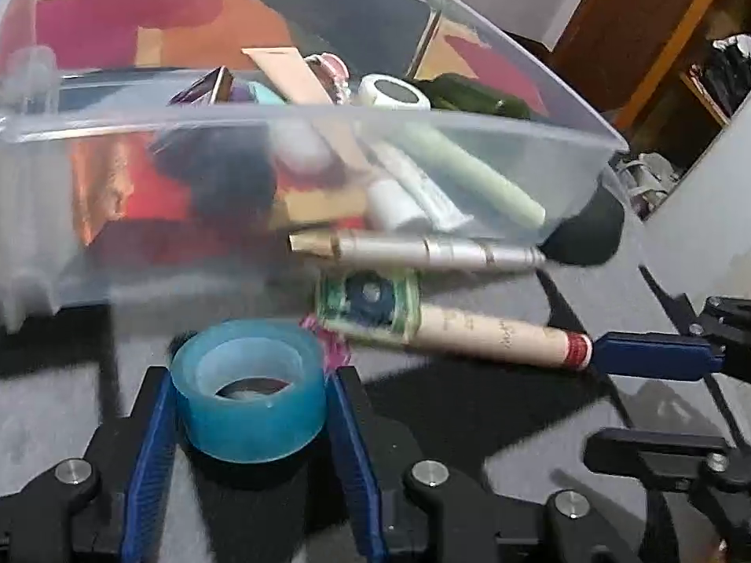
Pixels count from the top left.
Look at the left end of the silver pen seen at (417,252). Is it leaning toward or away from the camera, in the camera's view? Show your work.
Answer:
Ends: left (288,243); right (545,262)
Axis, right to left (right, down, forward): [-0.81, -0.02, -0.59]
Result: toward the camera
